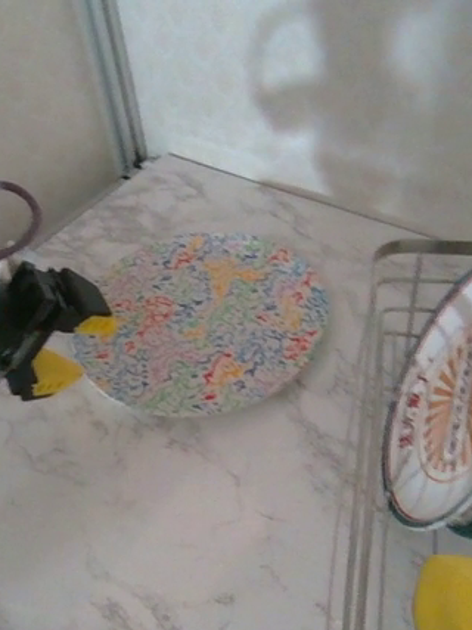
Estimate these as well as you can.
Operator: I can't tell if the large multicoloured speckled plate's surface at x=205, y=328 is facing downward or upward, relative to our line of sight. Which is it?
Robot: Upward.
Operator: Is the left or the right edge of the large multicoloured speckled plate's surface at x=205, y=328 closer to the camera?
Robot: The right edge.
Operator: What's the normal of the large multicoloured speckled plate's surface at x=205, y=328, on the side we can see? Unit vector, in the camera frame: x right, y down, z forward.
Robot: x=-0.09, y=-0.70, z=-0.71
